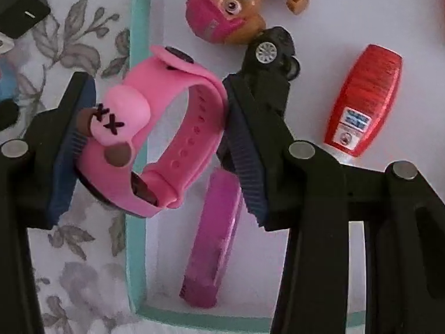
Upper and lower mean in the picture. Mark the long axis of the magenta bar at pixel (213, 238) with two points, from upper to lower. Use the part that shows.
(228, 168) and (195, 307)
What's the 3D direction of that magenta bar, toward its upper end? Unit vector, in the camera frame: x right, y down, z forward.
[0.16, -0.98, -0.07]
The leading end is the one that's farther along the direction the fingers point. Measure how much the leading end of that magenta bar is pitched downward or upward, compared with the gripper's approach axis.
52 degrees up
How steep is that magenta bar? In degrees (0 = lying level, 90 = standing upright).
1 degree
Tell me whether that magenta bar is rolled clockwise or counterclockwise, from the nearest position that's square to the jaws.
CW
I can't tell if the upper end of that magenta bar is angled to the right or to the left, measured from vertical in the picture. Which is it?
right
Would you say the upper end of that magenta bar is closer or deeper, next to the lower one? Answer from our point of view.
closer
